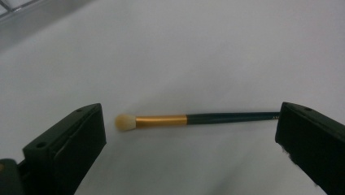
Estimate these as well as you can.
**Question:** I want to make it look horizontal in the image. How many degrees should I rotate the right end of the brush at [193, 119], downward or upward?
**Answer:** Turn it downward by 3°.

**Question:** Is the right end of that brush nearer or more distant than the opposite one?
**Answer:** More distant.

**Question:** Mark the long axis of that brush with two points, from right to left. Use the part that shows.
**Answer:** [279, 115] and [115, 122]

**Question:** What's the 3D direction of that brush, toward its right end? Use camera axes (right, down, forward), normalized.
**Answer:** (0.99, -0.02, 0.16)

